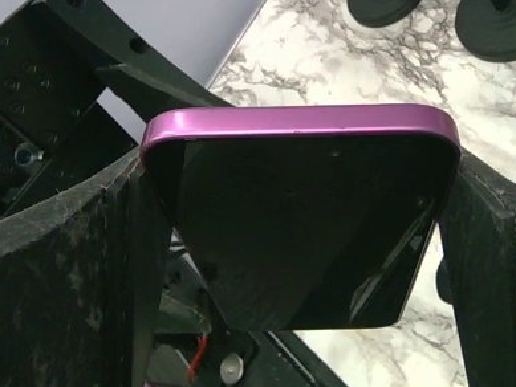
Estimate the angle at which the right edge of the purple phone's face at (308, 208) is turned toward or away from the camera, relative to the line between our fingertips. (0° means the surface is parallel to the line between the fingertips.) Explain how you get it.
Normal (right, down, forward): (-0.06, 0.85, -0.53)
Line between the fingertips: (0.99, 0.00, -0.14)
Result: 1 degree away

